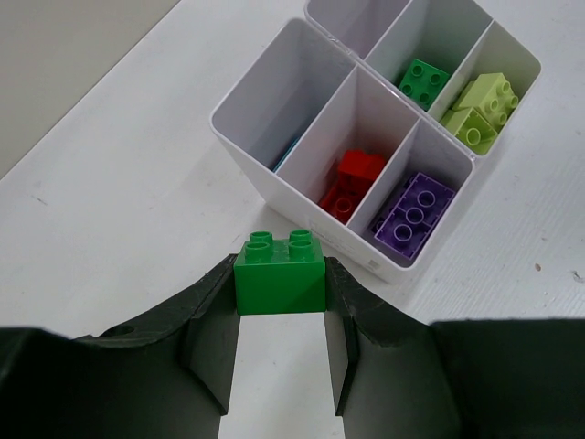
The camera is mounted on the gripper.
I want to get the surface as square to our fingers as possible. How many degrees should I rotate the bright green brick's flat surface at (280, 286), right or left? 0°
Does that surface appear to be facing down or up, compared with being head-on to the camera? down
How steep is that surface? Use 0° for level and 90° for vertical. 34°
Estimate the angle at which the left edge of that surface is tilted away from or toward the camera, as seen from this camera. away by 3°
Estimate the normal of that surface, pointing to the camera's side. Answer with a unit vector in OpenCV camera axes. x=-0.01, y=0.25, z=-0.97
